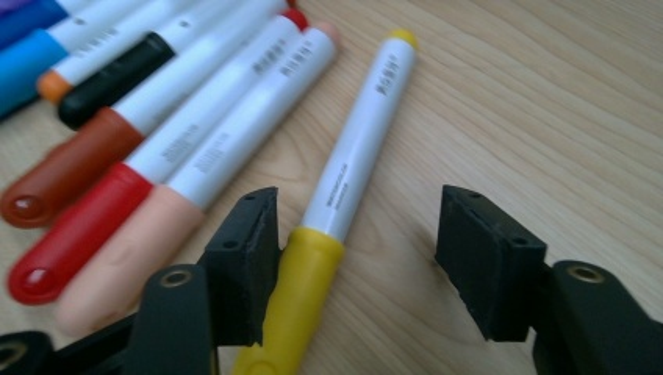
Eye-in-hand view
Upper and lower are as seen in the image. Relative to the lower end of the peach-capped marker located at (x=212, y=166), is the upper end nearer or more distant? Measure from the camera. more distant
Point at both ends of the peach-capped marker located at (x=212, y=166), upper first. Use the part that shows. (x=334, y=29) and (x=65, y=332)
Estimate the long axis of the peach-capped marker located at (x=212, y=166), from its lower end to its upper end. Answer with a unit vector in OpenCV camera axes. (0.54, -0.77, 0.34)
